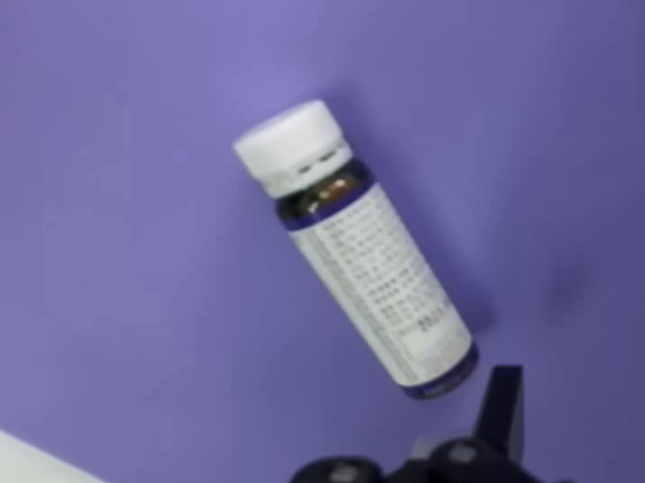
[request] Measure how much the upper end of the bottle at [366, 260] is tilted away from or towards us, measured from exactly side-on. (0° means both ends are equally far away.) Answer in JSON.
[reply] {"direction": "towards", "degrees": 19}
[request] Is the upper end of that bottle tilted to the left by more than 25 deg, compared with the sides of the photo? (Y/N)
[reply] Y
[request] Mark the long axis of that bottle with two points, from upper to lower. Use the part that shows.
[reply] [272, 117] and [451, 388]
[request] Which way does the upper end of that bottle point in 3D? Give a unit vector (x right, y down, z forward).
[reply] x=-0.52, y=-0.82, z=-0.25
